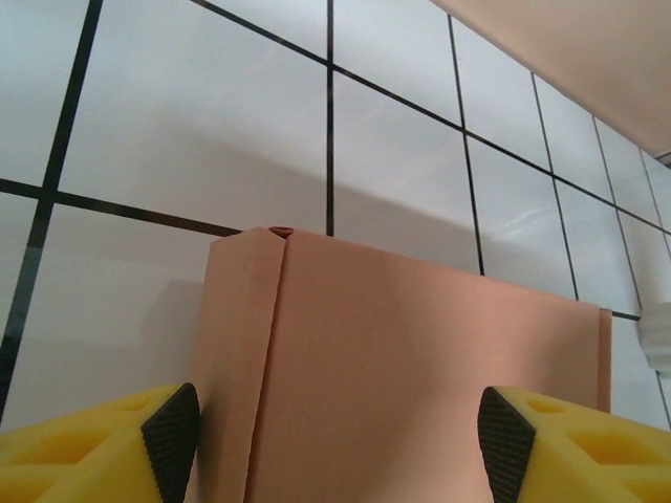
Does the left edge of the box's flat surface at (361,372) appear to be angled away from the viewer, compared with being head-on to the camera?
no
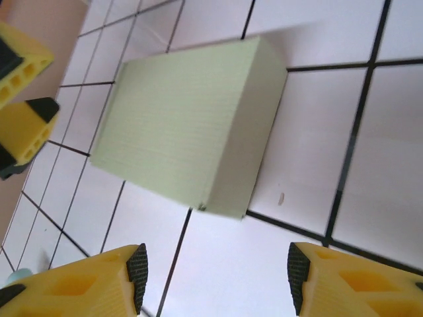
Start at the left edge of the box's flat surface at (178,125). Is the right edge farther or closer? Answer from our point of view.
closer
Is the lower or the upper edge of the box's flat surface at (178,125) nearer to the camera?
the lower edge
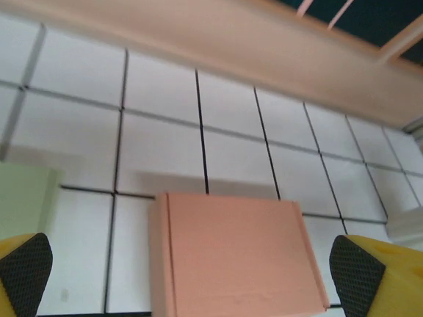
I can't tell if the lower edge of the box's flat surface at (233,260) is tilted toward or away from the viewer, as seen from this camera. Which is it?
toward
